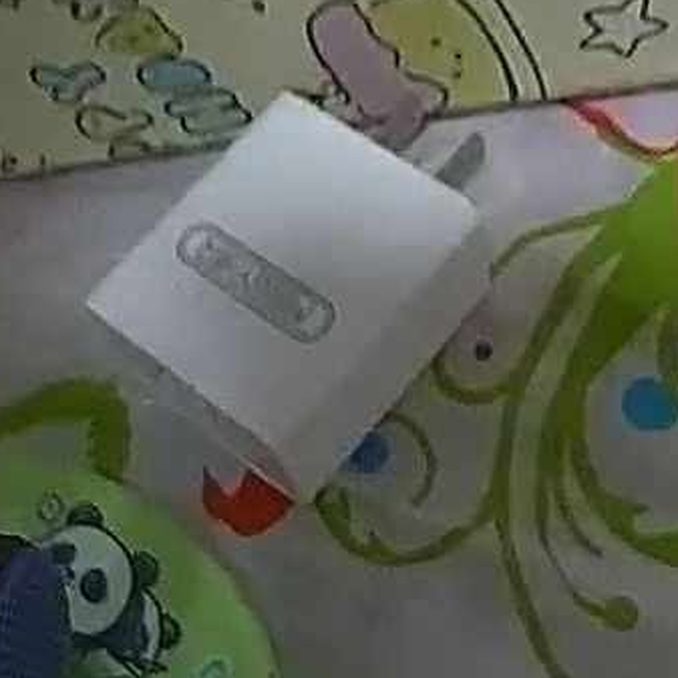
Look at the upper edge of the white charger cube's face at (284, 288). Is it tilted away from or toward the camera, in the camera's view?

away

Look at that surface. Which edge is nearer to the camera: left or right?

right

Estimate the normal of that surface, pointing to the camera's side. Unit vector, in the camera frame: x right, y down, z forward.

(-0.14, -0.45, -0.88)

